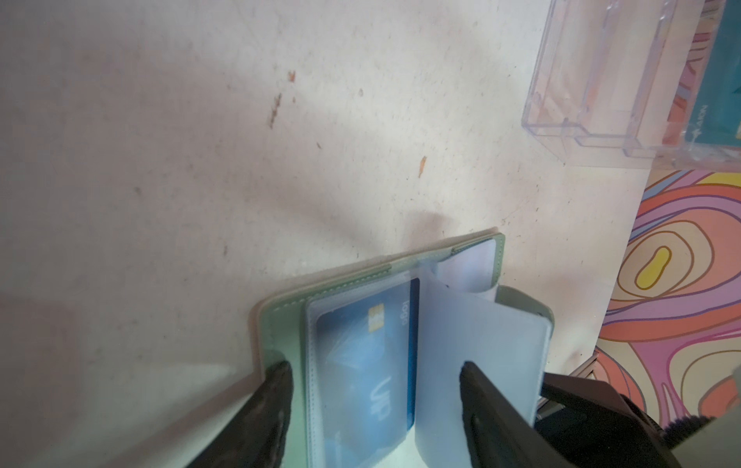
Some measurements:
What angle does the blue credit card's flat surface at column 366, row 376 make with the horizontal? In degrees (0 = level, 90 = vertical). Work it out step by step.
Normal (right, down, forward): x=0.57, y=0.22, z=-0.79
Up: x=0.59, y=0.24, z=-0.77
Result: 2 degrees

